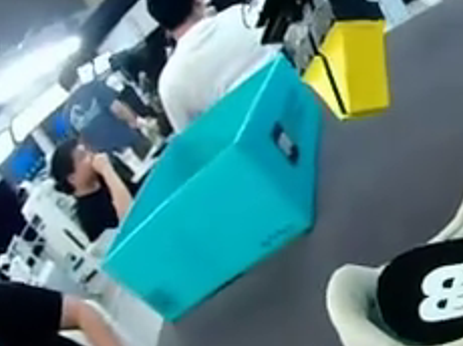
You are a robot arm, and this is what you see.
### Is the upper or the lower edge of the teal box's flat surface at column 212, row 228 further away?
the lower edge

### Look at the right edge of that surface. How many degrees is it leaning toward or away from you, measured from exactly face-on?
toward me by 14°

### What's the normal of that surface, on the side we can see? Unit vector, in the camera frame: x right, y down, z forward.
[-0.17, 0.52, -0.84]

